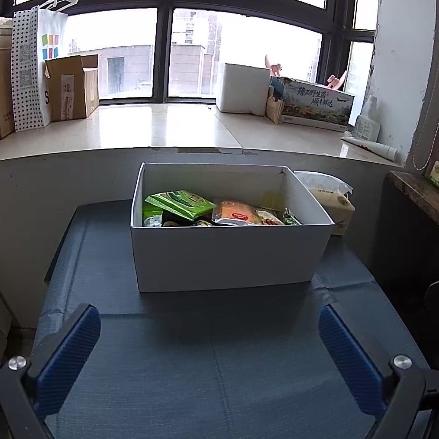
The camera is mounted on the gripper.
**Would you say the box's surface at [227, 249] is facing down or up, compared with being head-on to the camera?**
down

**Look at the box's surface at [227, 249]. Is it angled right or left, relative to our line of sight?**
right

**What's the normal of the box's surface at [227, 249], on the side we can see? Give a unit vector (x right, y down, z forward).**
[0.17, 0.56, -0.81]

